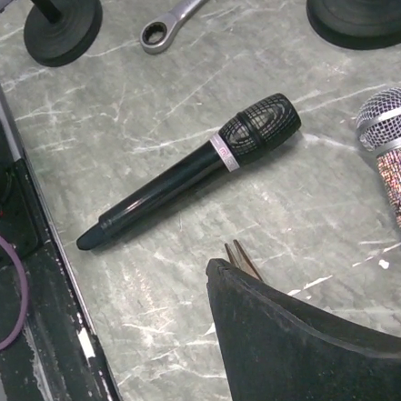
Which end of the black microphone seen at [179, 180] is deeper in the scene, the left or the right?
Left.
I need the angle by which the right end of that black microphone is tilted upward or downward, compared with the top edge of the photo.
31 degrees up.
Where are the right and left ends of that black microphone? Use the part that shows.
[295, 109] and [75, 243]
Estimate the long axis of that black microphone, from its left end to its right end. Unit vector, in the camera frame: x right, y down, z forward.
(0.86, -0.50, -0.13)
